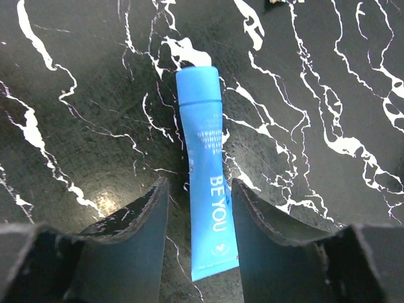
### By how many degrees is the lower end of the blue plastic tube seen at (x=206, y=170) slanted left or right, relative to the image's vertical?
right by 5°

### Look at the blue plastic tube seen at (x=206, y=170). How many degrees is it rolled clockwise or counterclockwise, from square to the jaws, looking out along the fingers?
counterclockwise by 7°

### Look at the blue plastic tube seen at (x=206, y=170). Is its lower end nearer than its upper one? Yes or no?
no

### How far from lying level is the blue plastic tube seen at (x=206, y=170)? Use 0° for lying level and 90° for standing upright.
2°

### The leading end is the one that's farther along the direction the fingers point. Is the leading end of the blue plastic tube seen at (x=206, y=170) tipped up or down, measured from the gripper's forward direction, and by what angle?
up by 49°

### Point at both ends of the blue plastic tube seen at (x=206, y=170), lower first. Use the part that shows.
(x=217, y=278) and (x=196, y=66)

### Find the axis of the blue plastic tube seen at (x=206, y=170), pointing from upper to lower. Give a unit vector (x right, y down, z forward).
x=0.10, y=0.99, z=0.14

